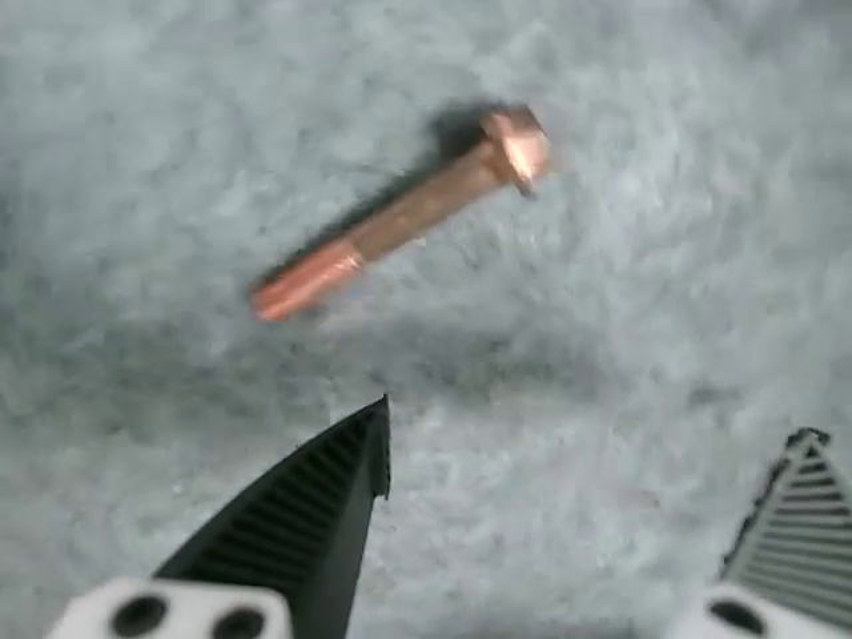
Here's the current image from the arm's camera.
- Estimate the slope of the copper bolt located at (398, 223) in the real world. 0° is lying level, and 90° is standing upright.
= 7°.
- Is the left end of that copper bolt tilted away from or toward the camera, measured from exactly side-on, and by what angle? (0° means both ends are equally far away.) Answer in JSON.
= {"direction": "away", "degrees": 20}
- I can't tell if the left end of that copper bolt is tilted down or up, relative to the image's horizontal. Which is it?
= Down.
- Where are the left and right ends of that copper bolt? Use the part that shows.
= (256, 312) and (543, 132)
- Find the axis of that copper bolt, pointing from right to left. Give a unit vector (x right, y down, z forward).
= x=-0.82, y=0.45, z=0.35
